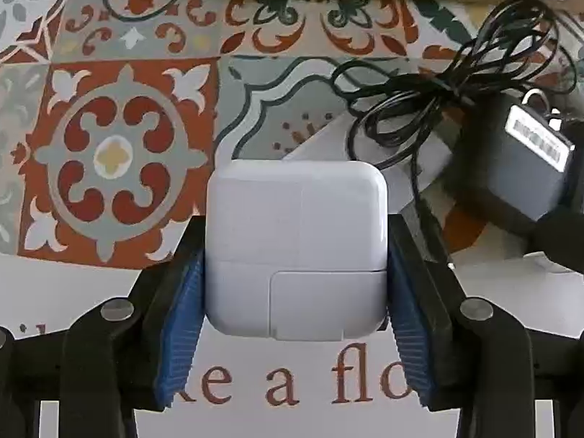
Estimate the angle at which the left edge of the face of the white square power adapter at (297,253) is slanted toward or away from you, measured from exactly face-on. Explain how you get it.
Normal (right, down, forward): x=-0.01, y=0.00, z=-1.00
Result: 0°
